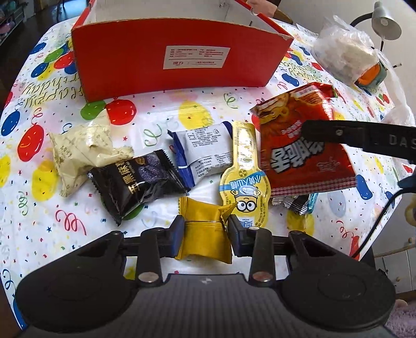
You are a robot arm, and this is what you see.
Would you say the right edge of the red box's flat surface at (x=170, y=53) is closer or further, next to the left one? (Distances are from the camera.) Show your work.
Normal (right, down, forward): [0.31, 0.90, -0.31]
Result: Further
